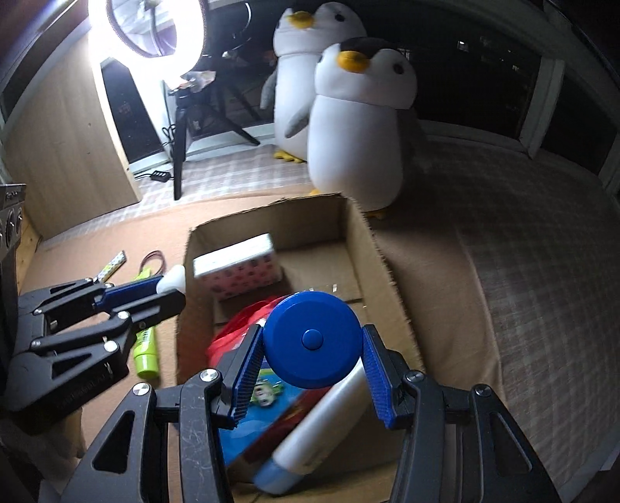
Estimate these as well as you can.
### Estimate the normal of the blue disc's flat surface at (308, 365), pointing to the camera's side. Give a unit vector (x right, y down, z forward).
[0.00, -0.38, -0.93]

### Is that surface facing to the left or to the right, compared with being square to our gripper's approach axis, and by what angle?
0 degrees

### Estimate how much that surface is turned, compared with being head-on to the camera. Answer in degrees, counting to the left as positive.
1

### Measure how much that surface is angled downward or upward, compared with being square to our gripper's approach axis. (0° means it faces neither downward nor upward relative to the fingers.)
33 degrees upward

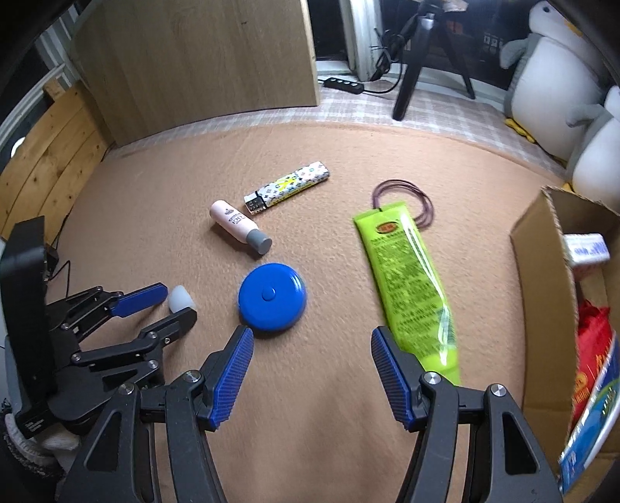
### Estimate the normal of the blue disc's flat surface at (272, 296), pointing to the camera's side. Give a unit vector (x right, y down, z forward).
[-0.18, -0.43, -0.89]

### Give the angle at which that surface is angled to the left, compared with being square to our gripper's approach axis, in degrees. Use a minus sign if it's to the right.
13

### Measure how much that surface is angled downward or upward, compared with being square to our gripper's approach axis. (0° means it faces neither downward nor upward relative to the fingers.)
37 degrees upward

